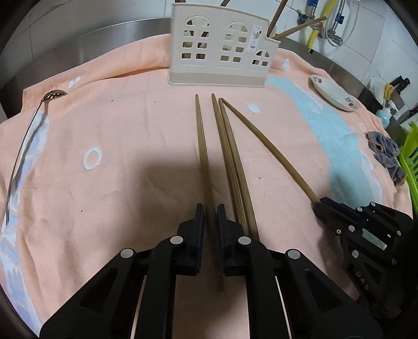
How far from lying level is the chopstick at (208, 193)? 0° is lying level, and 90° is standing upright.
0°

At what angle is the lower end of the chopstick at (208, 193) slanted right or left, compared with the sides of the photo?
7° right

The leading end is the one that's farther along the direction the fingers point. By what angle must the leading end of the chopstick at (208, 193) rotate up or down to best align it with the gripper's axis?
turn it 41° down

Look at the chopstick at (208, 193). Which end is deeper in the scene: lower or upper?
upper

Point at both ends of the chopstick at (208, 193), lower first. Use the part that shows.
(220, 291) and (196, 94)

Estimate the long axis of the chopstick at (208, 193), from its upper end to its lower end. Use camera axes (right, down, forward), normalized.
(0.11, 0.83, -0.54)

